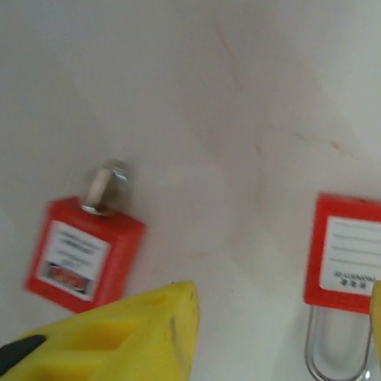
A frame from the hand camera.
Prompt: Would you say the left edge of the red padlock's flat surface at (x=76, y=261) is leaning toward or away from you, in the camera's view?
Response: Away

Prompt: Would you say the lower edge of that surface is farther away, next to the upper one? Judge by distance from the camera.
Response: Yes

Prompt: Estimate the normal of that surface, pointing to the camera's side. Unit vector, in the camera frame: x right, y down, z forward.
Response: (-0.36, 0.16, -0.92)

